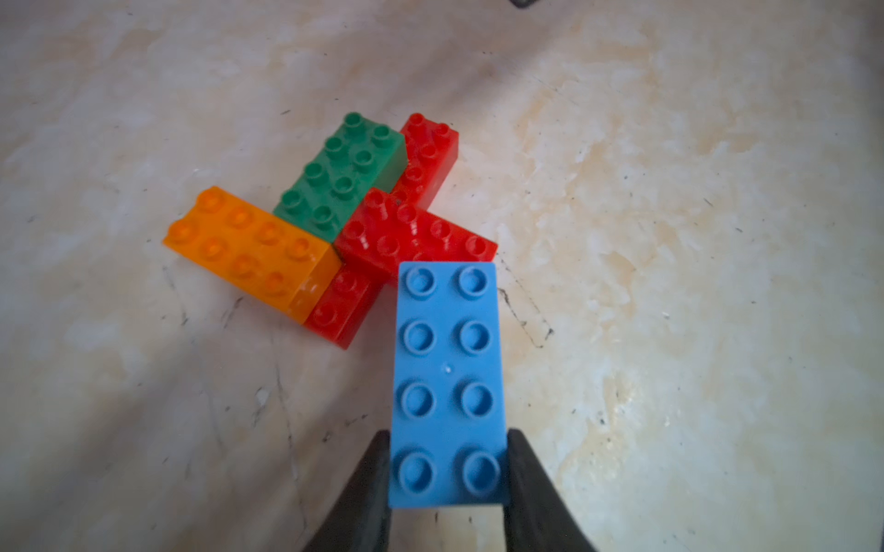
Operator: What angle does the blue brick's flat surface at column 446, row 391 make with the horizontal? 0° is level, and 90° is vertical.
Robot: 3 degrees
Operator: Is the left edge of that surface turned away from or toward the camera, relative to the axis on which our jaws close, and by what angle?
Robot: 0 degrees
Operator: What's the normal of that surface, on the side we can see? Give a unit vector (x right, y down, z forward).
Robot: [-0.01, -0.33, -0.94]
